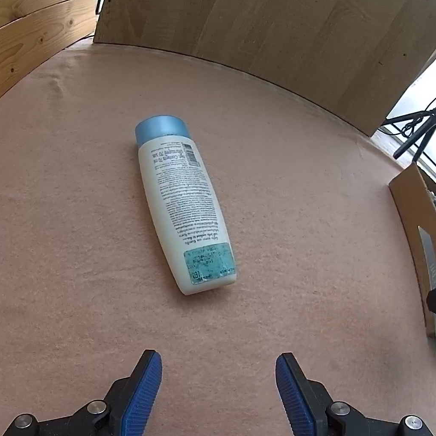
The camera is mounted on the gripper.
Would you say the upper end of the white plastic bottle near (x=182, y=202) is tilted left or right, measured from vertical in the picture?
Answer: left
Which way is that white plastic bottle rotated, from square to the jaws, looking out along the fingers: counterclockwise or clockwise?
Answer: counterclockwise
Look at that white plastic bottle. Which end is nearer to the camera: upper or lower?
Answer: the lower end
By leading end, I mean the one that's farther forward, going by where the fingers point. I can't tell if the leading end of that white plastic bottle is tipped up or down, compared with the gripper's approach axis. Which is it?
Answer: up
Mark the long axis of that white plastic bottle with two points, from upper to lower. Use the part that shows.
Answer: (x=155, y=115) and (x=211, y=289)
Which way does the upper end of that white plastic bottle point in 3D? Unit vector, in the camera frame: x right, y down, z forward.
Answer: (-0.31, -0.87, 0.38)
